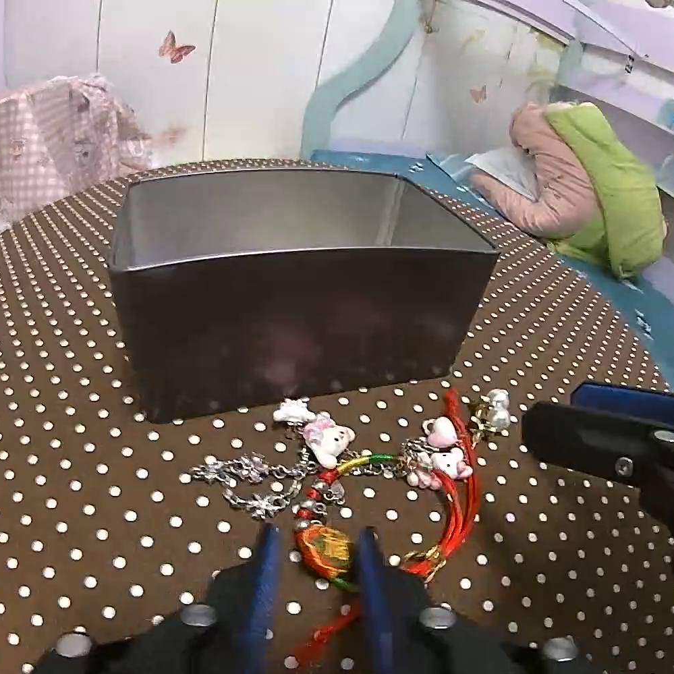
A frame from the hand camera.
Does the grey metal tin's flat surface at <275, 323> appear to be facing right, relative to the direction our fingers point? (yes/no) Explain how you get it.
Normal (right, down, forward): (0.34, 0.62, -0.71)
Fingers: (-0.06, -0.03, 1.00)
Result: Yes
